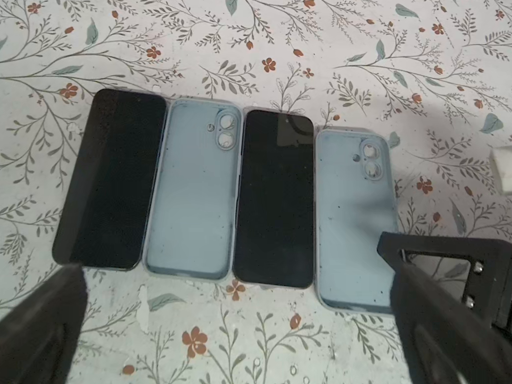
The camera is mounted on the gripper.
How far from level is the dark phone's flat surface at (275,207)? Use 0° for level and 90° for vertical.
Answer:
2°.
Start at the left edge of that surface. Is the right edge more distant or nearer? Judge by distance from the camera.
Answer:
More distant.
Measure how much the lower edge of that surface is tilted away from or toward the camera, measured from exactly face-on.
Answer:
Toward the camera by 7°.
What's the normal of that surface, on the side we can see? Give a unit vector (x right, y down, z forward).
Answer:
x=0.18, y=-0.15, z=-0.97
